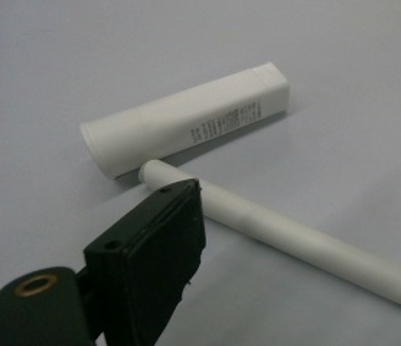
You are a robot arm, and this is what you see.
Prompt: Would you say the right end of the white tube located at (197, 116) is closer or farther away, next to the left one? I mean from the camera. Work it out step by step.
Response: Ends: right (287, 81); left (92, 157)
Axis, left to right (right, down, forward): x=0.89, y=-0.44, z=0.13
Result: farther away

